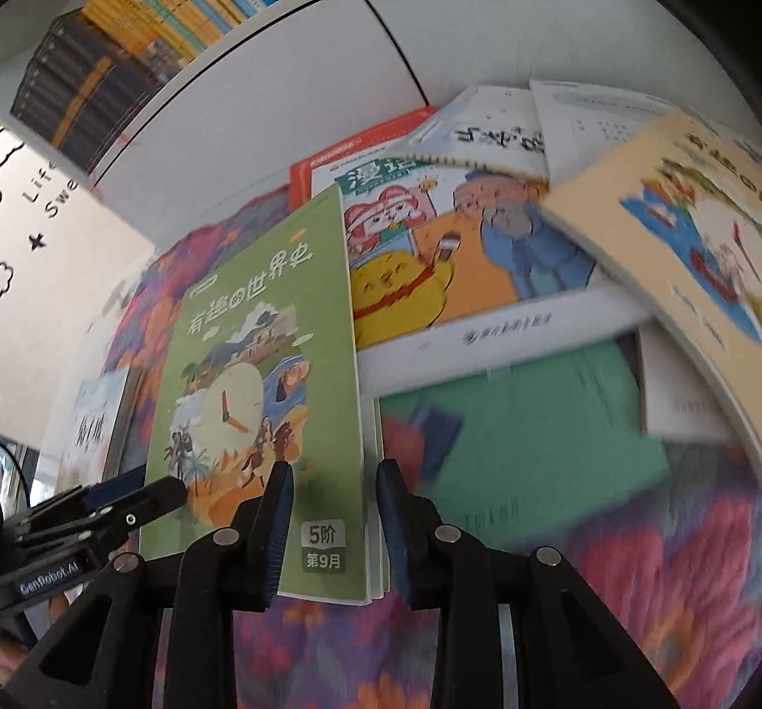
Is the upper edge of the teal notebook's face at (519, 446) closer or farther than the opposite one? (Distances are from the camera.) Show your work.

Normal (right, down, forward): [-0.36, -0.45, -0.82]
Result: farther

